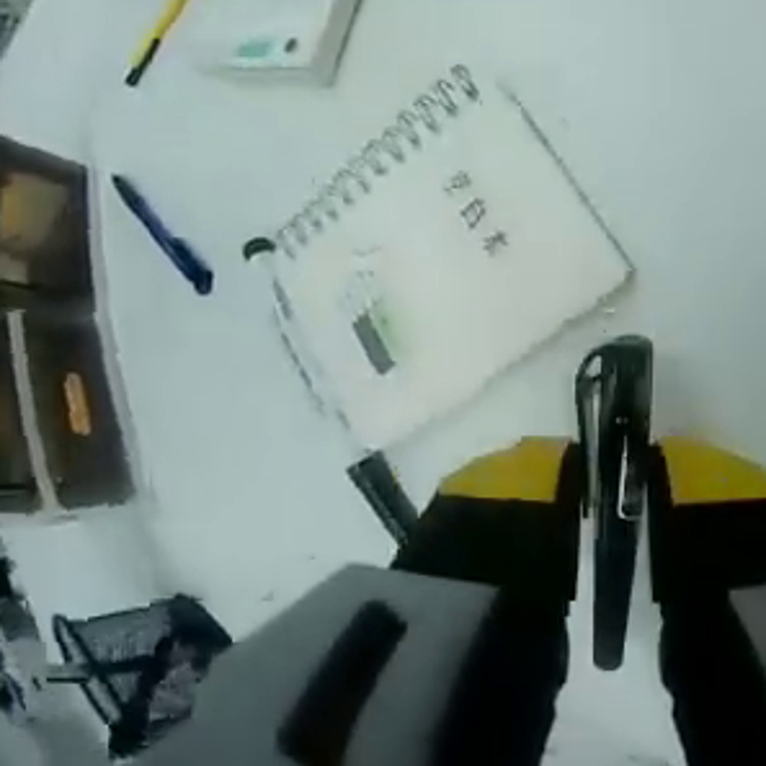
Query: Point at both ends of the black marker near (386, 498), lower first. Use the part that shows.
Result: (411, 537) and (362, 459)
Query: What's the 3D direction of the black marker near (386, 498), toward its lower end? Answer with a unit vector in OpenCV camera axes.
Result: x=0.45, y=0.89, z=-0.04
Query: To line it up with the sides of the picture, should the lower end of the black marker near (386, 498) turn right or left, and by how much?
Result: turn it 32° left
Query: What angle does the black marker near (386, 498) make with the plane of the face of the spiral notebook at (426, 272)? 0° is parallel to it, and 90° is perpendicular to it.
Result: 6°
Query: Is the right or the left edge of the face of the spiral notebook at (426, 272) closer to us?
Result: right
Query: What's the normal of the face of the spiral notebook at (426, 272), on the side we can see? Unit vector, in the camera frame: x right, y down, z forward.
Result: x=-0.56, y=0.14, z=-0.81
